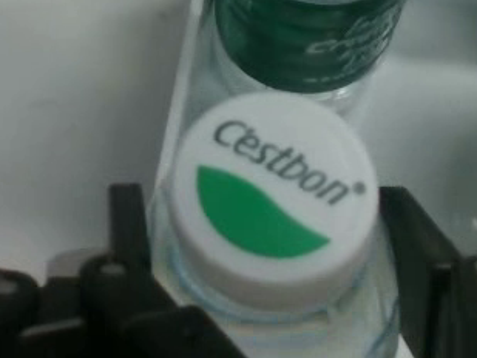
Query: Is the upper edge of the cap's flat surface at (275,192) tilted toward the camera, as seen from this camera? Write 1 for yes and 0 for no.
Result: 0
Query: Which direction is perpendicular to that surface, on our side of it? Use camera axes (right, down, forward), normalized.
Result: [-0.02, -0.50, -0.87]
